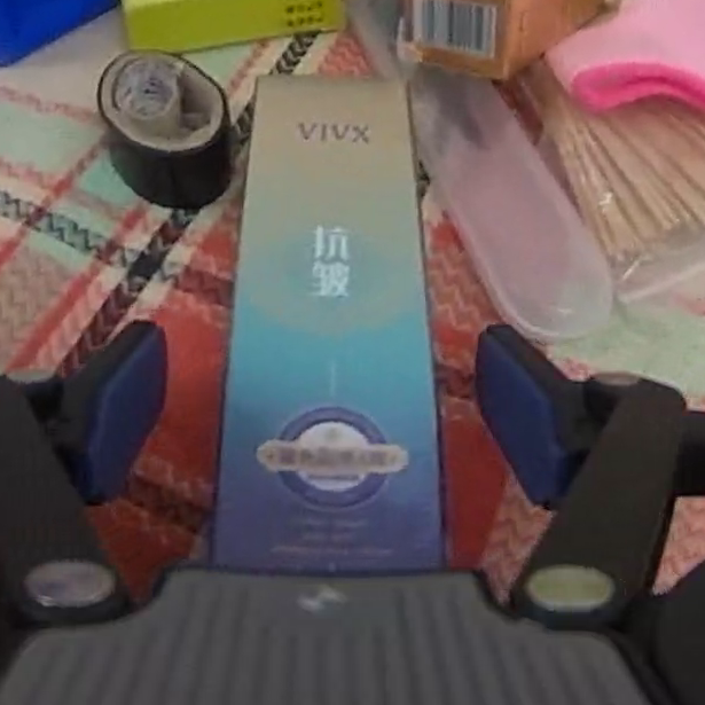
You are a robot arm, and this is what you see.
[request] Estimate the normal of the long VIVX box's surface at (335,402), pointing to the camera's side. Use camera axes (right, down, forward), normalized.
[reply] (0.05, -0.56, -0.83)
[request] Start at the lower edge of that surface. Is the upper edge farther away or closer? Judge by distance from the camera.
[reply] farther away
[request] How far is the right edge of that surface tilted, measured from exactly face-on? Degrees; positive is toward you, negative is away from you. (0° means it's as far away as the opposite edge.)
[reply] -2
